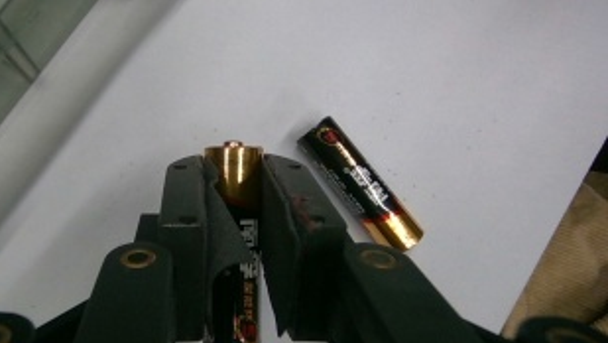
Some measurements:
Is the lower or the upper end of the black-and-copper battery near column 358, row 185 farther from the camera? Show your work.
Ends: lower column 408, row 248; upper column 311, row 128
Axis, upper to lower (right, down, forward): x=0.61, y=0.78, z=0.10
Result: the lower end
